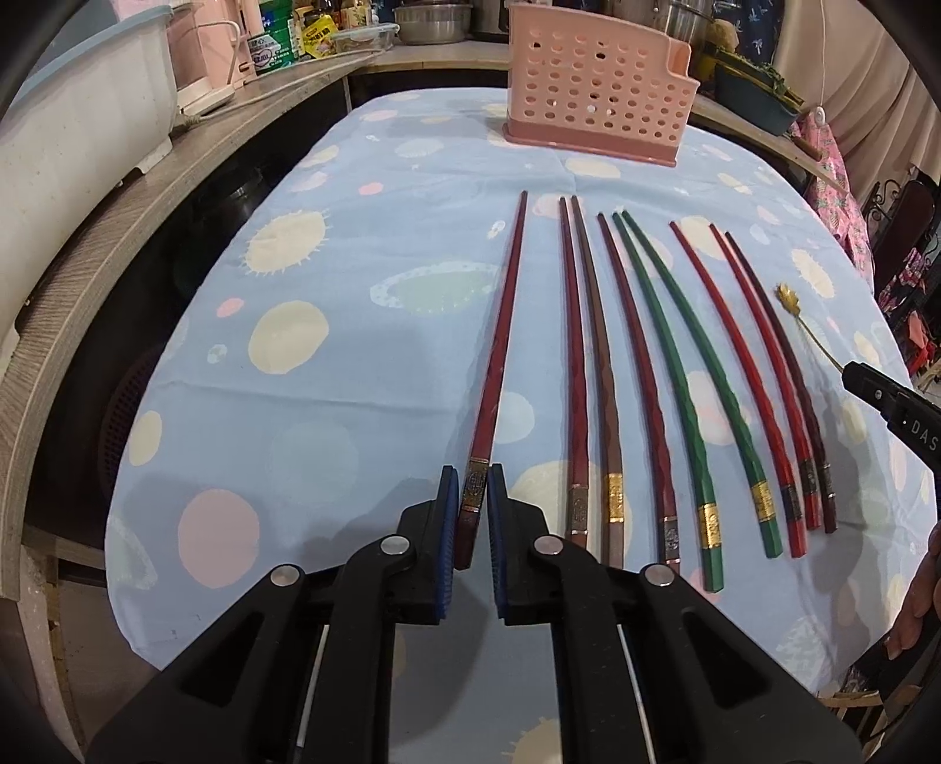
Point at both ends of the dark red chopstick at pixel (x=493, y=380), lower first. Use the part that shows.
(x=457, y=569) and (x=525, y=191)
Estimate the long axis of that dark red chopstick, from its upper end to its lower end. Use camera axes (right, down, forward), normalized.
(-0.18, 0.85, -0.49)
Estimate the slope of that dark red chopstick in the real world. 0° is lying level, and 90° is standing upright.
1 degree.
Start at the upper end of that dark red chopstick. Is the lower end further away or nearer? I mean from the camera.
Nearer.
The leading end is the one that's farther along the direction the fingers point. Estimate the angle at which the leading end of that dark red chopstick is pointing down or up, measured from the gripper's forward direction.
44 degrees up.
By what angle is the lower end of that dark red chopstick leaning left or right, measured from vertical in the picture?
10 degrees left.
